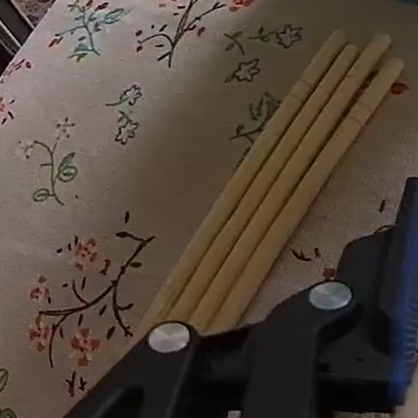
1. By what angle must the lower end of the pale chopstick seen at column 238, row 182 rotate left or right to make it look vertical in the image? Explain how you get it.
Ends: lower column 144, row 337; upper column 344, row 32
Result: Turn it right by 33°.
